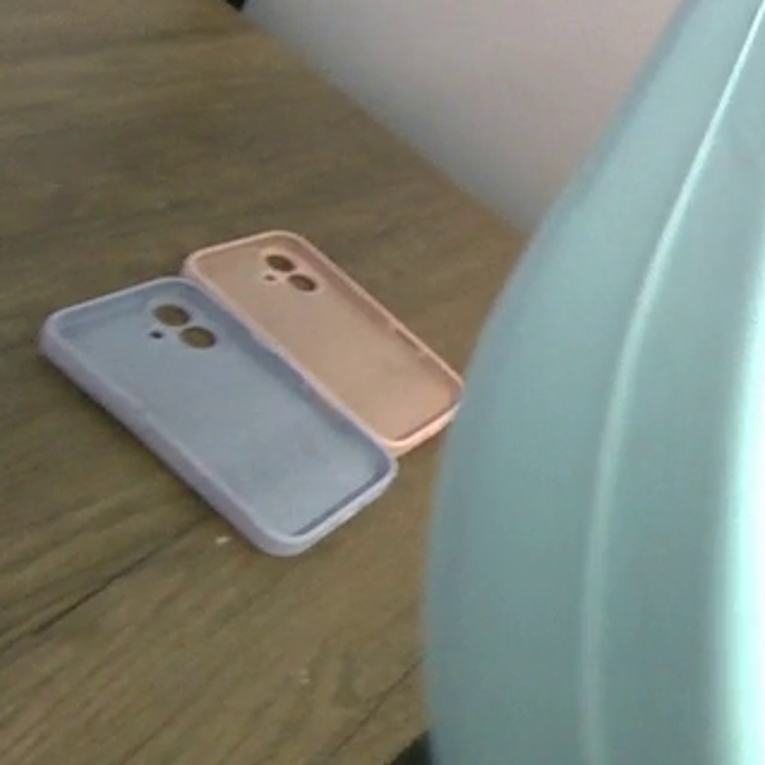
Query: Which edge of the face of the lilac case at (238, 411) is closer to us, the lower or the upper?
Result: the lower edge
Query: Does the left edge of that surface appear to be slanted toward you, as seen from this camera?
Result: yes
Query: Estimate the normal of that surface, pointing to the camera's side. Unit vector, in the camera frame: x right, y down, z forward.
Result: x=0.38, y=-0.69, z=-0.61
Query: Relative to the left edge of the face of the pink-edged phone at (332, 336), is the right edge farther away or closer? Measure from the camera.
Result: farther away
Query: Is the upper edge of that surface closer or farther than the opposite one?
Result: farther
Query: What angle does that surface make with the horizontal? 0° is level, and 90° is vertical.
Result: 0 degrees
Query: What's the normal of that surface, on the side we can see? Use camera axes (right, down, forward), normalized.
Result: x=0.38, y=-0.68, z=-0.63
